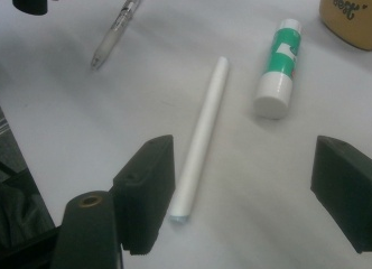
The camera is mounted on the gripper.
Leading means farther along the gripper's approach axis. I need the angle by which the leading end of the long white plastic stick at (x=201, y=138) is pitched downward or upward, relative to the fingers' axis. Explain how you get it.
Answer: Ends: upper (x=224, y=57); lower (x=177, y=221)
Axis, lower to upper (right, down, forward): (0.28, -0.85, 0.46)
Fingers: (0.13, -0.31, 0.94)
Result: upward by 42°
